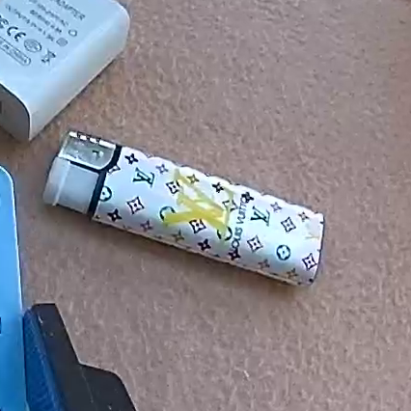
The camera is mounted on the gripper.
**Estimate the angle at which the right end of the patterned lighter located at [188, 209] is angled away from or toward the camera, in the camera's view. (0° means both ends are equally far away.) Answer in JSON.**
{"direction": "away", "degrees": 9}

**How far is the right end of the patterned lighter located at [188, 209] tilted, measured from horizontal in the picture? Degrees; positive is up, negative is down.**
-20

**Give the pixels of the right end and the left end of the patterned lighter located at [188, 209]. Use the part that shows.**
[322, 259] and [53, 161]

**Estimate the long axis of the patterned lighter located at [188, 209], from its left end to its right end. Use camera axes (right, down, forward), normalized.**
(0.93, 0.33, 0.17)

